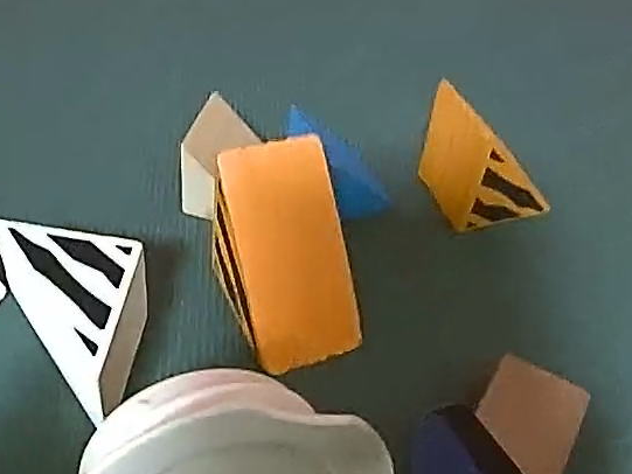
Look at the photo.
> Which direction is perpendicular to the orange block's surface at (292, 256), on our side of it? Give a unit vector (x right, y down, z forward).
x=0.37, y=0.01, z=-0.93
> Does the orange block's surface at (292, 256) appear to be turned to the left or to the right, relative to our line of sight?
Right
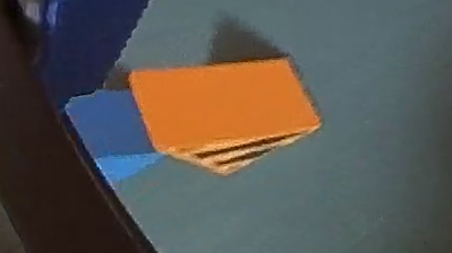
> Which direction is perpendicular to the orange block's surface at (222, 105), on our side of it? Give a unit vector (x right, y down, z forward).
x=0.22, y=-0.46, z=-0.86
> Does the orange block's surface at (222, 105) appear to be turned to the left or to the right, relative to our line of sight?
Right
